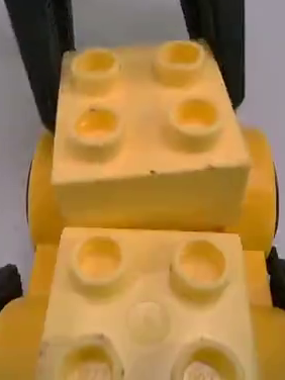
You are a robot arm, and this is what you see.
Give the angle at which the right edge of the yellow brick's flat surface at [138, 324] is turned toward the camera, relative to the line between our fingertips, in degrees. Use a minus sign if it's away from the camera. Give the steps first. Normal (right, down, forward): [0.01, -0.55, -0.84]
Line between the fingertips: [1.00, -0.01, 0.00]
Result: -1
